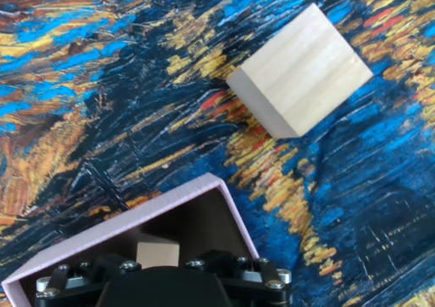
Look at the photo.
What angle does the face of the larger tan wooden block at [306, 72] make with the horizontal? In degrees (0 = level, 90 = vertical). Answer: 1°
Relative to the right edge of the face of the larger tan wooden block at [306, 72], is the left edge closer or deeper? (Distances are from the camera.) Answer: closer
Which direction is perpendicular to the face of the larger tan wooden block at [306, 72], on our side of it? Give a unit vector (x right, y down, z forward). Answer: x=0.14, y=0.02, z=-0.99
